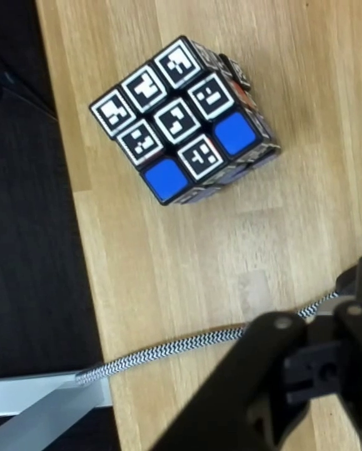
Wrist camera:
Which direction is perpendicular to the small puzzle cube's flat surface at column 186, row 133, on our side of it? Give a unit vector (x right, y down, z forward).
(-0.38, 0.13, -0.92)
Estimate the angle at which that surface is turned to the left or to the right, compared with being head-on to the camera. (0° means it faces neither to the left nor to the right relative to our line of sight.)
Left by 22°.
